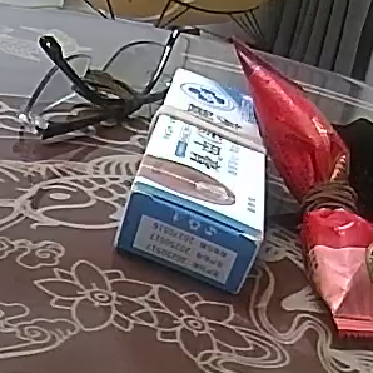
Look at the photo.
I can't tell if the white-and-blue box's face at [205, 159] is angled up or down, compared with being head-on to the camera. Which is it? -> up
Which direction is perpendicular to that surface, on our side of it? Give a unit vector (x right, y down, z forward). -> [0.31, -0.86, -0.41]
